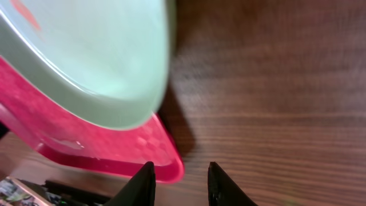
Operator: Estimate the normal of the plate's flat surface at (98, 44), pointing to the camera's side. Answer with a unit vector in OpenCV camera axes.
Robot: x=-0.34, y=0.59, z=-0.73
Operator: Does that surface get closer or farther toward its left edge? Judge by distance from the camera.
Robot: Farther.
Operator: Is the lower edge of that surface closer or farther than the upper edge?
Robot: Farther.
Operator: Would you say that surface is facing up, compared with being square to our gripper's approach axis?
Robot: No.
